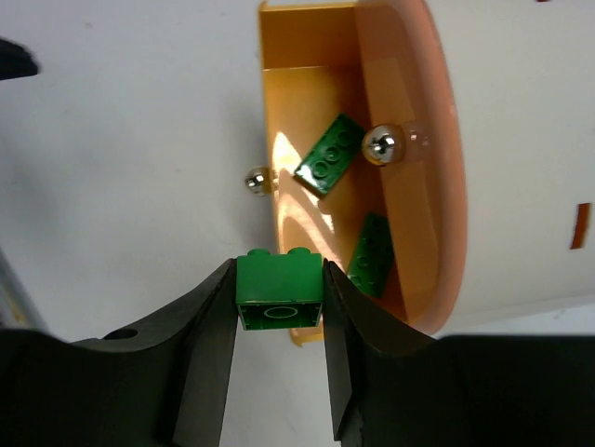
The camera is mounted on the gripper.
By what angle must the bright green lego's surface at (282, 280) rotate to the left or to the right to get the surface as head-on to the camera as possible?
turn it 3° to the right
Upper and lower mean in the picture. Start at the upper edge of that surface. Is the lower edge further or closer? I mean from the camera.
closer
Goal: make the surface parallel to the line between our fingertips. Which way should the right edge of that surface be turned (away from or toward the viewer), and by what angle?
0°
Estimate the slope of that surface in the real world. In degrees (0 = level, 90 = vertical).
23°
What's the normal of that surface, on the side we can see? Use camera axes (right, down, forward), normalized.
[0.00, -0.48, -0.88]
